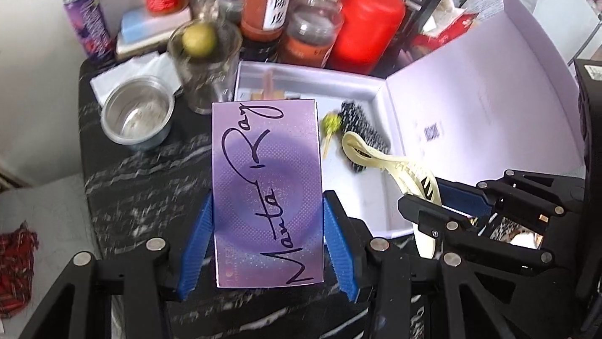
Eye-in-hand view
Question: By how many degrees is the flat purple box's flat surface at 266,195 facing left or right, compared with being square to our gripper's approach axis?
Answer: 2 degrees right

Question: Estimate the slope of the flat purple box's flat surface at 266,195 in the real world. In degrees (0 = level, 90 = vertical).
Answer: 17 degrees

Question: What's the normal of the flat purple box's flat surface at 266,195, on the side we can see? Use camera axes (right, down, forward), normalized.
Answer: (0.18, -0.04, -0.98)

